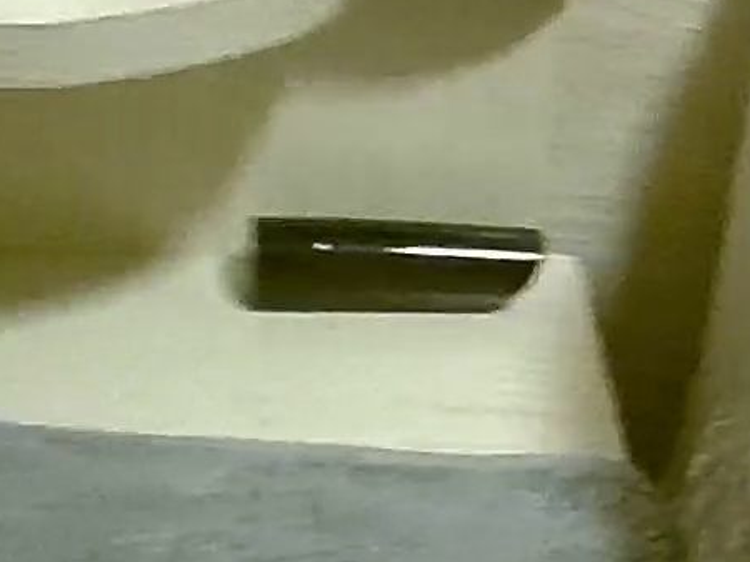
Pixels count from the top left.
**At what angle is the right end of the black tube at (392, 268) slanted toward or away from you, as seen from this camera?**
Away from me by 3°

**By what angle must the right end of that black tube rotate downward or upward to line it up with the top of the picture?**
Turn it upward by 1°

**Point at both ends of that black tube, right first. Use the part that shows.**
(544, 273) and (240, 265)

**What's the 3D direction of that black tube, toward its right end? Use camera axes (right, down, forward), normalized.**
x=1.00, y=0.02, z=0.04

